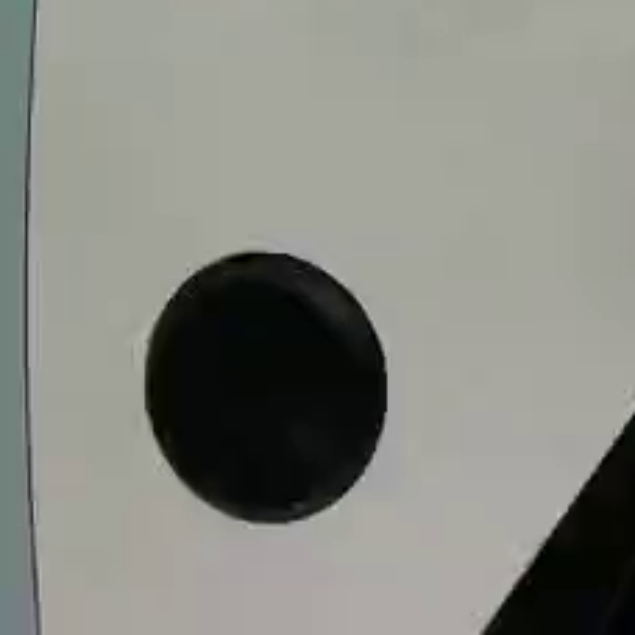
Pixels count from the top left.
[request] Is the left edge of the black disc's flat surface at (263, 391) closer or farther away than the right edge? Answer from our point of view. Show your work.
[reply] Normal (right, down, forward): (-0.62, 0.25, -0.74)
Result: farther away
